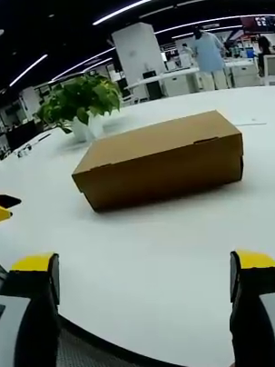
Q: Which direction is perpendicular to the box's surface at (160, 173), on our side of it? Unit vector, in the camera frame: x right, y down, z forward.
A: [-0.08, 0.60, -0.80]
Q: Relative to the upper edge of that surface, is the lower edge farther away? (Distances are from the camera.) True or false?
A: True
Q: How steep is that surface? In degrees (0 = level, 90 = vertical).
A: 89 degrees
